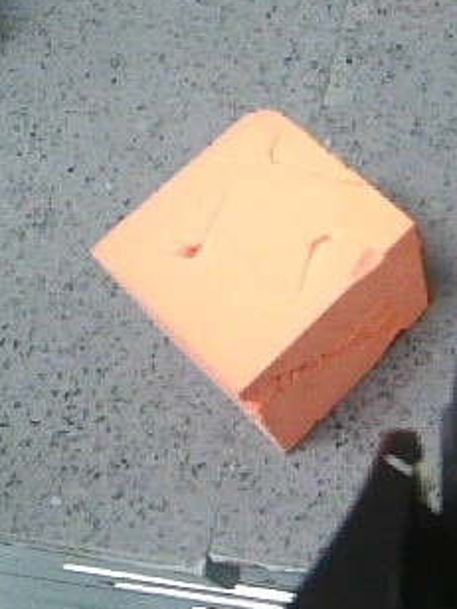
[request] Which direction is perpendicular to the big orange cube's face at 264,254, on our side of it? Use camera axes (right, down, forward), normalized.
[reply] (-0.24, -0.39, -0.89)
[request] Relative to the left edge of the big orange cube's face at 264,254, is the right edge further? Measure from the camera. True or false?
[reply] False
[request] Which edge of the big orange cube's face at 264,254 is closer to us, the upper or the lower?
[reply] Lower
